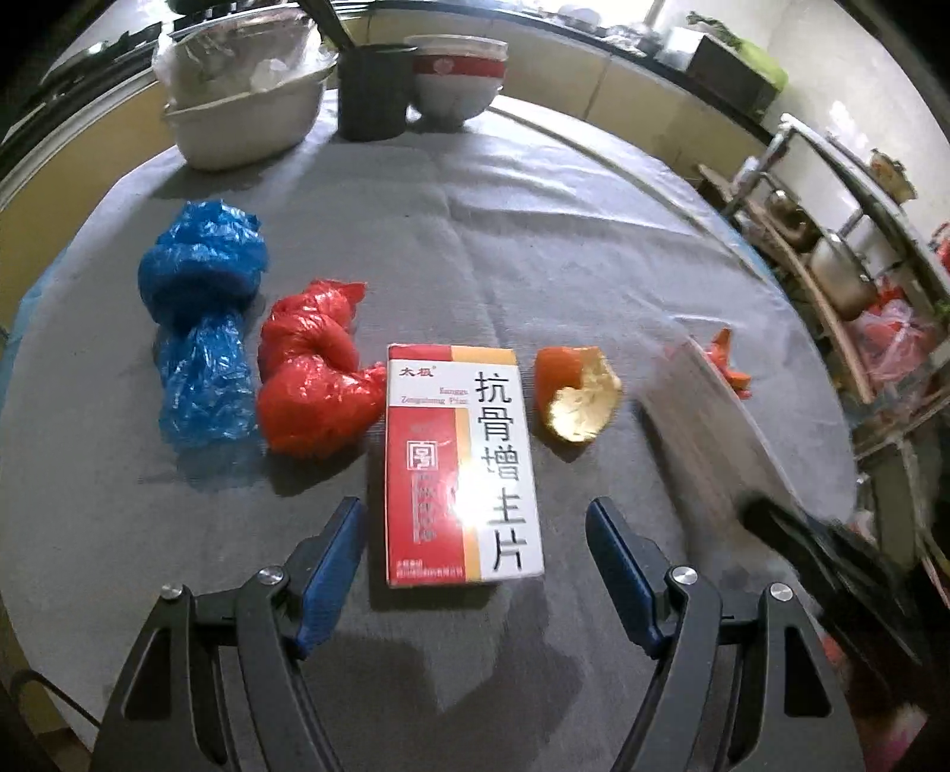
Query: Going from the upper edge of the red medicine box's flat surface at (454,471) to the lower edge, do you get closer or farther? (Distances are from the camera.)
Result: Closer.
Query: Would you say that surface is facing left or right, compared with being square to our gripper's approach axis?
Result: Right.
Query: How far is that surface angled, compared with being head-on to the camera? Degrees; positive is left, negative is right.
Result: -9
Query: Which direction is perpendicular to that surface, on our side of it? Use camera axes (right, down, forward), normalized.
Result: x=0.20, y=-0.49, z=-0.85
